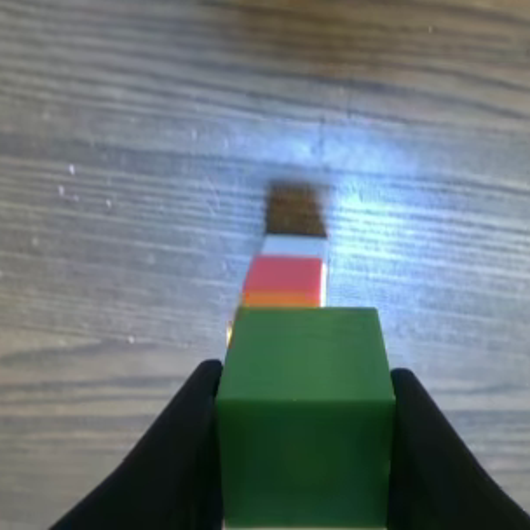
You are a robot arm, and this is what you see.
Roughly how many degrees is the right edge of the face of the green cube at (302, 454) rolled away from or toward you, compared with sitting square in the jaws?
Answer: 1 deg away from me
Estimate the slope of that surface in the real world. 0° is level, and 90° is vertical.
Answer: 7 deg
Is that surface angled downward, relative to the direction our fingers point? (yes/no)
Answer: no
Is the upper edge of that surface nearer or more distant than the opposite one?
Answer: nearer
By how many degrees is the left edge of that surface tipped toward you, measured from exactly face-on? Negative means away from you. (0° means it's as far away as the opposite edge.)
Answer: 0
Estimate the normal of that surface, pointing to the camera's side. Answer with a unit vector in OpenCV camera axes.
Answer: [-0.06, 0.31, -0.95]
